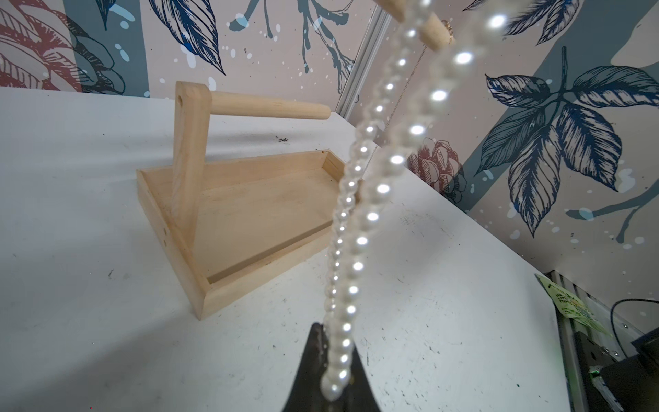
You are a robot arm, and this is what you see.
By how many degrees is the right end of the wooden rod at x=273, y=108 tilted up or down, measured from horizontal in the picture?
5° down.

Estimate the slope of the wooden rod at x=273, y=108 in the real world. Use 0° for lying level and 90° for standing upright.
1°.

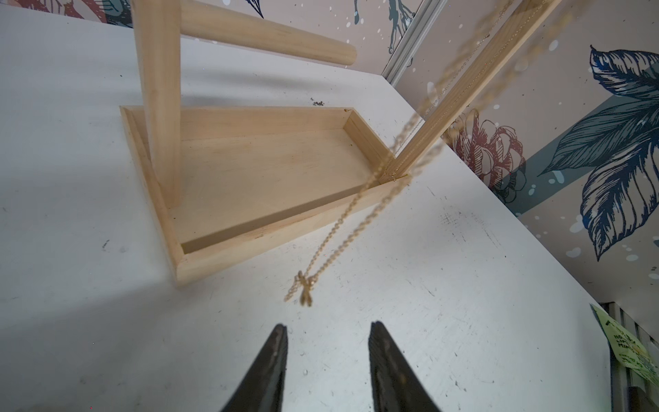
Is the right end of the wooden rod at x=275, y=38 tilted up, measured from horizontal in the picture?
No.

